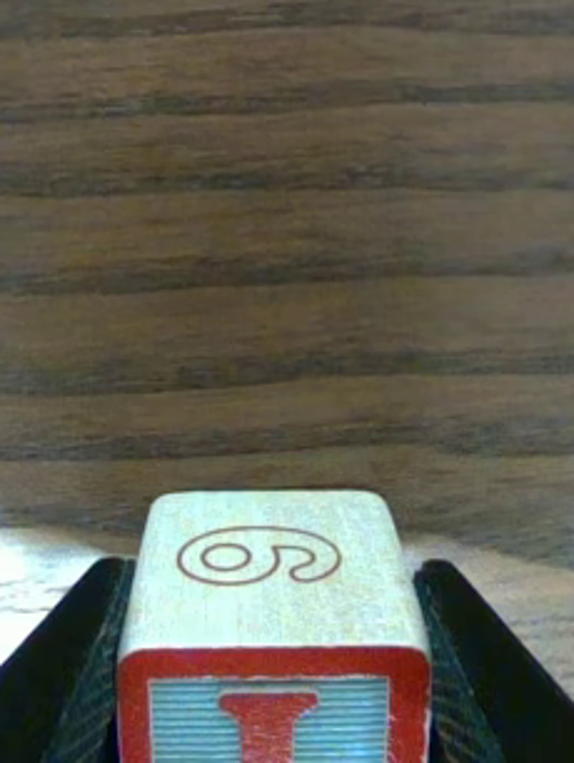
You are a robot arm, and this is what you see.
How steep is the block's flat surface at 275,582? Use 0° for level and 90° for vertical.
88 degrees.
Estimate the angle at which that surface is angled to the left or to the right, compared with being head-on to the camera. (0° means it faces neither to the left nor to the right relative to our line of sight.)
Left by 3 degrees.
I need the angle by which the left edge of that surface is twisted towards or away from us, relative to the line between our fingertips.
Away by 3 degrees.
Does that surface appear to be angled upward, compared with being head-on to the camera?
Yes.
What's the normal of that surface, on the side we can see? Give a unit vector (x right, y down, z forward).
[-0.03, -0.93, -0.38]
